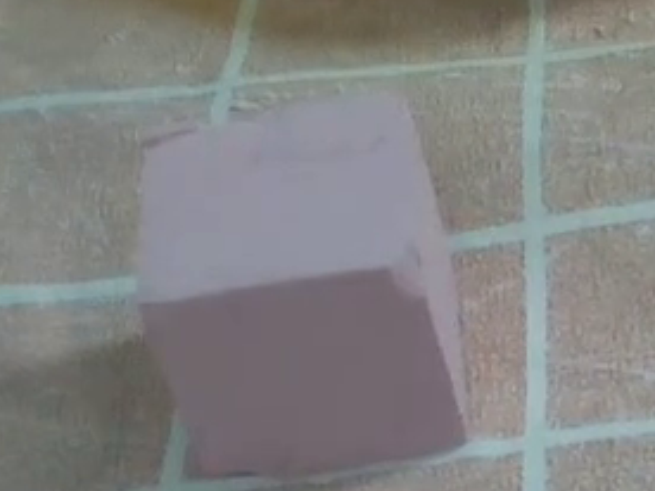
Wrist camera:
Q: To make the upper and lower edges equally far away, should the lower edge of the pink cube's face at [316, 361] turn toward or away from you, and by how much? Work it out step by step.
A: Normal (right, down, forward): x=-0.03, y=0.67, z=-0.74
Result: turn it toward me by 45 deg
